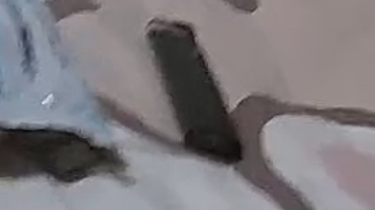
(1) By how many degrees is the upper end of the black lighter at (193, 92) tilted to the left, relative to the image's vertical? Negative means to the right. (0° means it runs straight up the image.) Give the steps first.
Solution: Ends: upper (161, 17); lower (223, 168)
Result: 22
